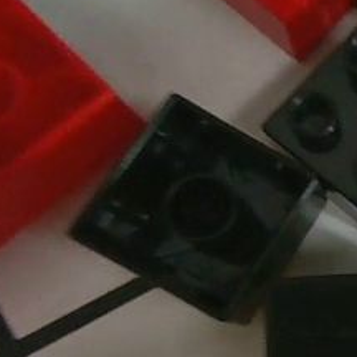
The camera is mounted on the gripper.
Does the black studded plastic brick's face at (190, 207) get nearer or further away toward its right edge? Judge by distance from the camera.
Nearer.

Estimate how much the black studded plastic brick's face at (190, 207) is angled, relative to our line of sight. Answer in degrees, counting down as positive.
-12

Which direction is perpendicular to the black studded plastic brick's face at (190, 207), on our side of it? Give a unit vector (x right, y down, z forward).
[-0.19, -0.24, -0.95]

